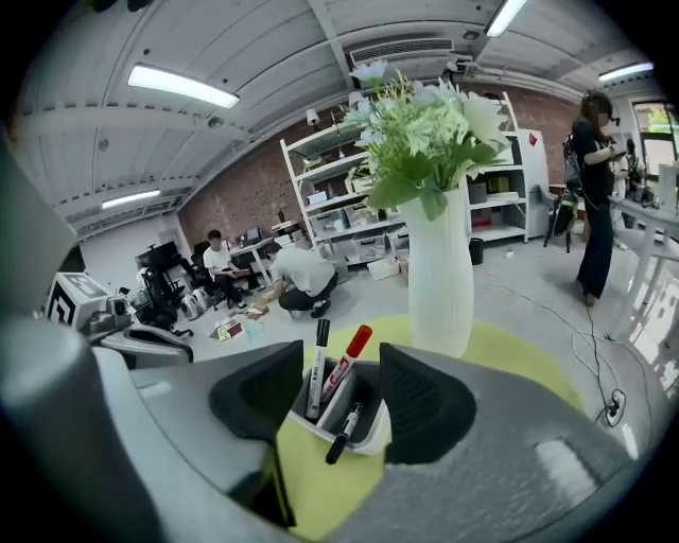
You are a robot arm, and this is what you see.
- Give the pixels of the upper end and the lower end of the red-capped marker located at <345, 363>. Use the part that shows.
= <368, 326> and <319, 400>
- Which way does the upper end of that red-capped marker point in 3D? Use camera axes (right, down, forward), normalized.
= [0.44, -0.89, -0.14]
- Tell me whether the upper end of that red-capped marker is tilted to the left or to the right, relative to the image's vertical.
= Right.
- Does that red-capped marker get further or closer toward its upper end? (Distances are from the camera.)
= Closer.
